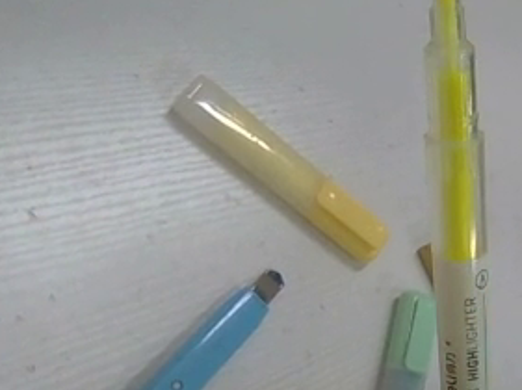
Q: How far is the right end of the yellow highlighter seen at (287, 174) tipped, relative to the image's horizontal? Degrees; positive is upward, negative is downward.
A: -39
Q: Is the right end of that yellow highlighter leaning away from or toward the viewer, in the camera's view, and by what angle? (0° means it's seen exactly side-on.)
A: 6° away from the viewer
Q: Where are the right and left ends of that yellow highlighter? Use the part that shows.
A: (379, 250) and (184, 89)
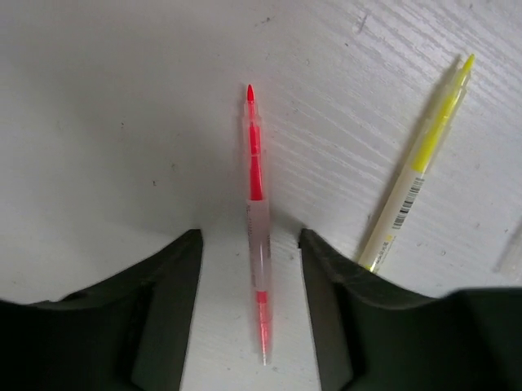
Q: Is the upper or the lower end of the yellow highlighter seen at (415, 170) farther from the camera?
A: The lower end
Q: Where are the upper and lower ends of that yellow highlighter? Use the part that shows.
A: (472, 54) and (367, 269)
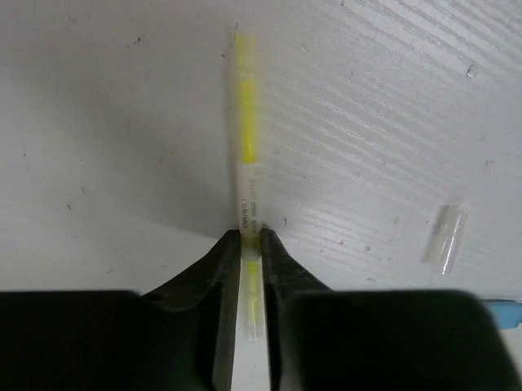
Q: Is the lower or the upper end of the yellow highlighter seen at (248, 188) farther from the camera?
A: The lower end
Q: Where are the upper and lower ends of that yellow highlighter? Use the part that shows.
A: (243, 33) and (254, 338)
